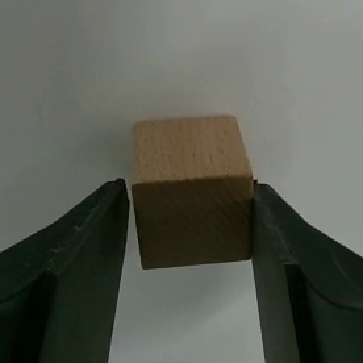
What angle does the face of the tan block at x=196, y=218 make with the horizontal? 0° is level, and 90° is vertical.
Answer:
4 degrees
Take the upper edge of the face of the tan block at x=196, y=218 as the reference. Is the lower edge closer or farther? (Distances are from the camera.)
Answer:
farther
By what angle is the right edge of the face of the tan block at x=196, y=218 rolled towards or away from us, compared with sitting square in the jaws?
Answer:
away from us by 7 degrees
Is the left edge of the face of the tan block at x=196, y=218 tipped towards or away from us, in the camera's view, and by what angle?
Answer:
towards us by 7 degrees
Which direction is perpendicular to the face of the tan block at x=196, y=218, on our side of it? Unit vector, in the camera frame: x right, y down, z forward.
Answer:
[0.08, 0.53, -0.84]
